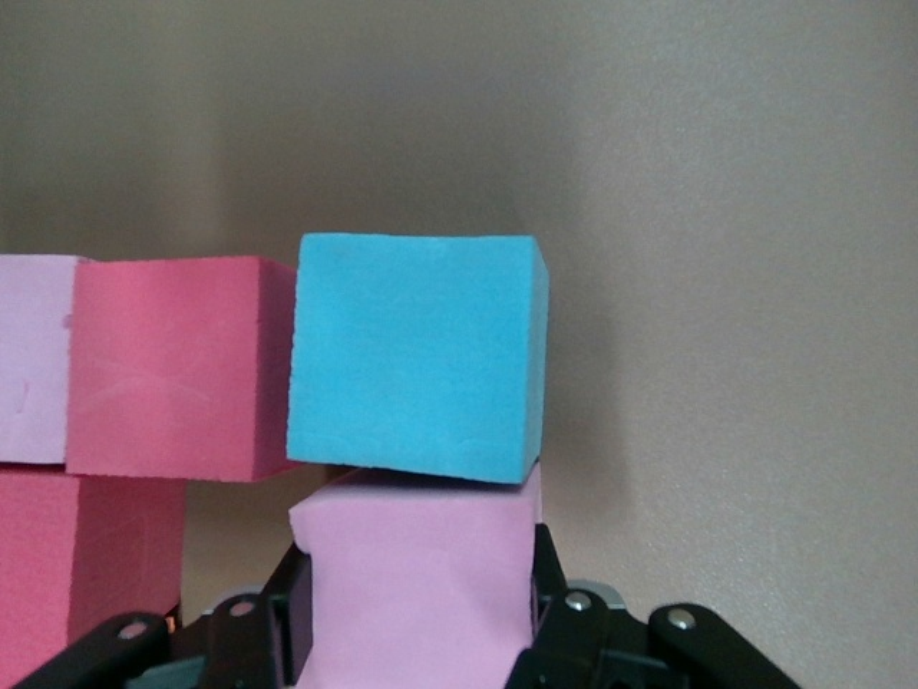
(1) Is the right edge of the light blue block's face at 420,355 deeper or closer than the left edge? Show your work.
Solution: Normal (right, down, forward): [-0.20, -0.08, -0.98]
Result: closer
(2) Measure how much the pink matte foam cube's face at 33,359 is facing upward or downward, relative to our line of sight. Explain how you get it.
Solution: Normal (right, down, forward): [-0.16, -0.07, -0.98]
Result: upward by 4°
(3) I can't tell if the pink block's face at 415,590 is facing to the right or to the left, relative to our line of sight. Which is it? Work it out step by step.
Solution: Normal (right, down, forward): [-0.18, -0.04, -0.98]
Result: to the left
